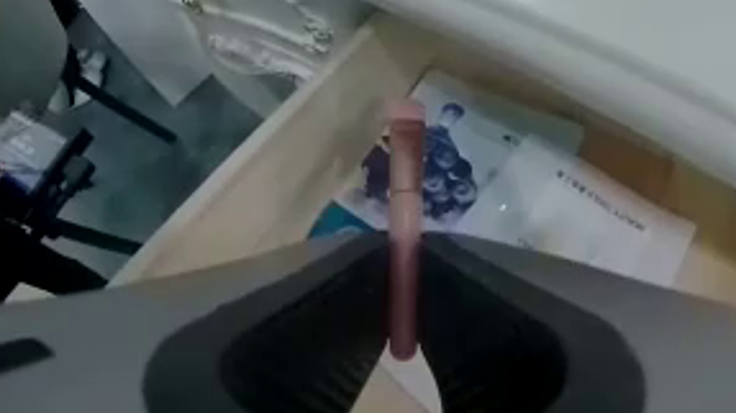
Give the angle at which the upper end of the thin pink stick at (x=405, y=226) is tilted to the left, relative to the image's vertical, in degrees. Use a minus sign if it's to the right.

-1

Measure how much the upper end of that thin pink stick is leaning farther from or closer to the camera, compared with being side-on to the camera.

closer by 8°

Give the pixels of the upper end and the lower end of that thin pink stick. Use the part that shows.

(x=408, y=101) and (x=401, y=360)

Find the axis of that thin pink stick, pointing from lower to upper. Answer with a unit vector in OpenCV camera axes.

[0.04, -1.00, -0.08]

